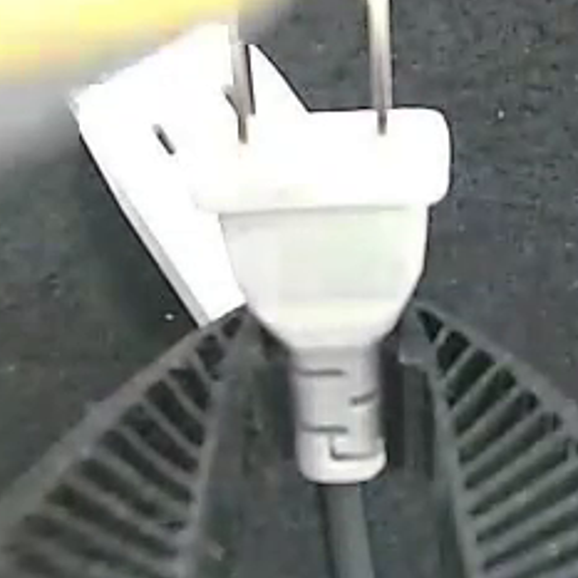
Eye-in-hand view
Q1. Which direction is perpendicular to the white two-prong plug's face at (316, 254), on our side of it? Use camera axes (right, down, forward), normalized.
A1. [0.00, 0.59, -0.81]

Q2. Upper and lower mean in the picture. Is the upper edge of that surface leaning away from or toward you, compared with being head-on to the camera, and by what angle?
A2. 34° toward.

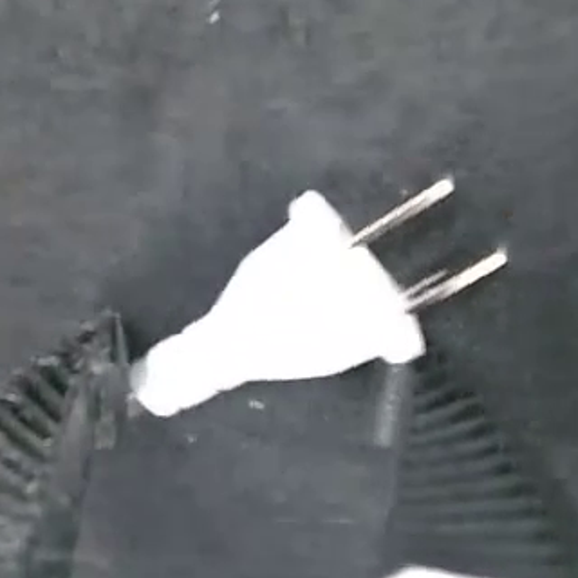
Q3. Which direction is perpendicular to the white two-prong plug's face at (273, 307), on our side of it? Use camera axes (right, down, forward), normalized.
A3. [-0.13, 0.26, -0.96]

